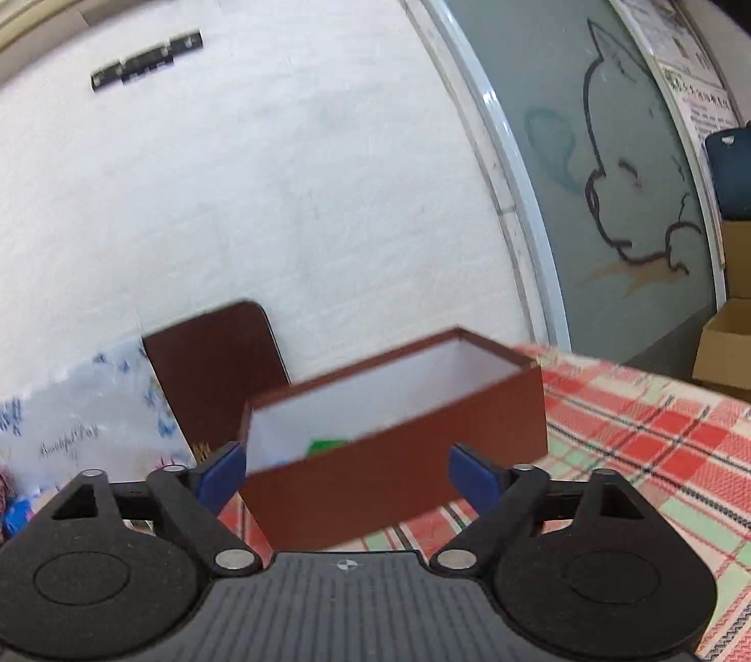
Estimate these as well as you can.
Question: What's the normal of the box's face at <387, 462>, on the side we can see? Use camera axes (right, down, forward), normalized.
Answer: x=0.24, y=0.21, z=-0.95

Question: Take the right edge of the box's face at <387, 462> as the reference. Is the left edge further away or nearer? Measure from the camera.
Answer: Nearer.

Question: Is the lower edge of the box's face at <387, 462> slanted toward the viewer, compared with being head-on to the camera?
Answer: No.

